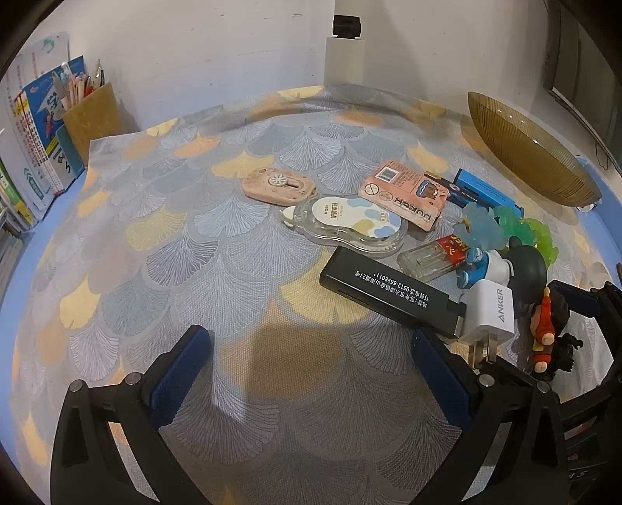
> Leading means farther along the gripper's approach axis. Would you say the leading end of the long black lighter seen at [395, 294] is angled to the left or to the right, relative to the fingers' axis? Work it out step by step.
Ends: left [325, 262]; right [464, 325]
Axis, right to left (right, down, forward): (-0.88, -0.39, 0.28)
Fingers: (-0.02, -0.23, 0.97)
Result: To the left.
